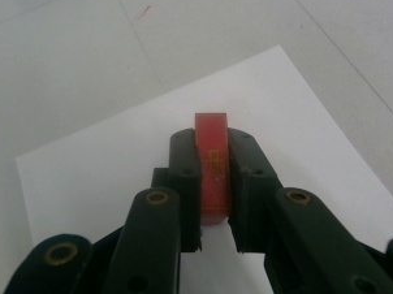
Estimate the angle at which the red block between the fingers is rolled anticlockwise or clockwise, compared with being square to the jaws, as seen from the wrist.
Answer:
1 deg anticlockwise.
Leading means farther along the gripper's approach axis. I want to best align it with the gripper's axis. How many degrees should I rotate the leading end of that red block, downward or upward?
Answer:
Turn it 46 deg down.
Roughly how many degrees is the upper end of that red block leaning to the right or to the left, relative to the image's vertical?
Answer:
4 deg left.
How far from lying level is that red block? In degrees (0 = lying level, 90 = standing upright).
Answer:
5 deg.
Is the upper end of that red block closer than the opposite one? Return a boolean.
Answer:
False
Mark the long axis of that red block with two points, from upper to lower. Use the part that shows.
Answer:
<211, 112> and <218, 224>
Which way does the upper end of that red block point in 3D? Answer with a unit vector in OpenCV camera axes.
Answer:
x=-0.03, y=-0.91, z=0.42
